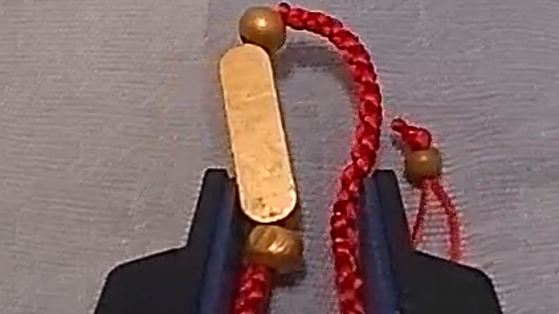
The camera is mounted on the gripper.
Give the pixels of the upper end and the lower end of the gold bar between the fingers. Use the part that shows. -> (x=240, y=42) and (x=274, y=223)
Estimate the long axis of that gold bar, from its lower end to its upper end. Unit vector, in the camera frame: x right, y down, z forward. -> (-0.18, -0.89, 0.41)
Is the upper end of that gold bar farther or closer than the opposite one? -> Farther
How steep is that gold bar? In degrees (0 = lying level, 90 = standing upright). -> 0°
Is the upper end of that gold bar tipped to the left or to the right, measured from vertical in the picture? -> Left
